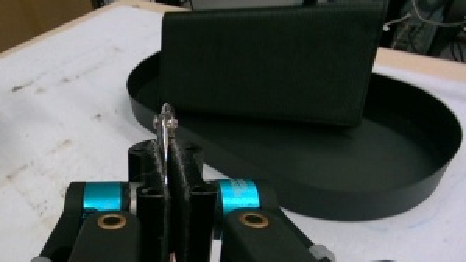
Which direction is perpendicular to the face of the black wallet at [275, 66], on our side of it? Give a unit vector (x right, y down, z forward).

[-0.24, 0.11, -0.97]

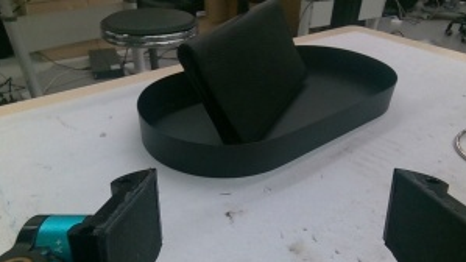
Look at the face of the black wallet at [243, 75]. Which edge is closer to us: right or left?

the left edge

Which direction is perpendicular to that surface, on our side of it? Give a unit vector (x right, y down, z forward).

[0.78, -0.23, -0.58]

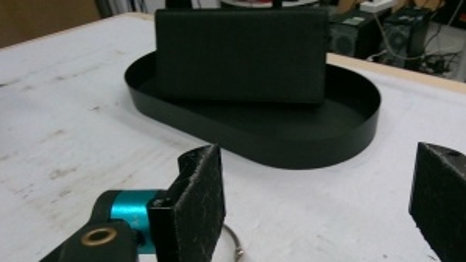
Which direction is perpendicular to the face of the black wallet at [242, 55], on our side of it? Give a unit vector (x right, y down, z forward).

[-0.32, 0.05, -0.95]

